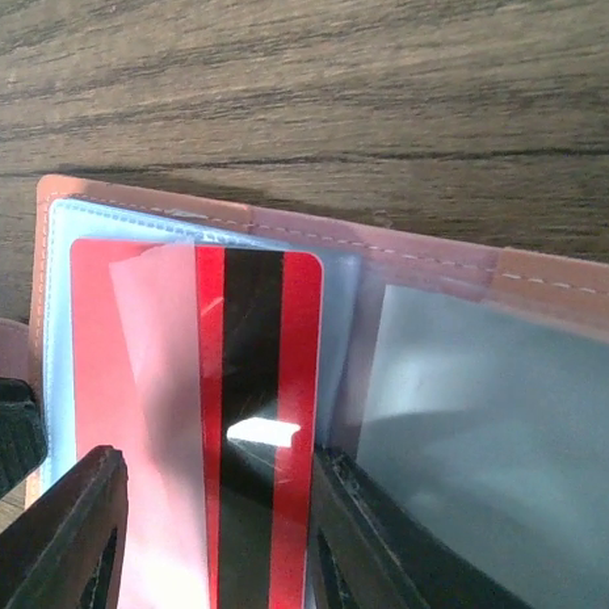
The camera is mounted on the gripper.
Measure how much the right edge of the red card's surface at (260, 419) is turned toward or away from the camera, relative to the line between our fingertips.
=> Toward by 21°.
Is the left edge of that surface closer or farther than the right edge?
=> Farther.
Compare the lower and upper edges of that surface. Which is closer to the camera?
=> Upper.
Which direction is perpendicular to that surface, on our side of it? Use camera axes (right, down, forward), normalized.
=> [-0.21, 0.16, -0.97]
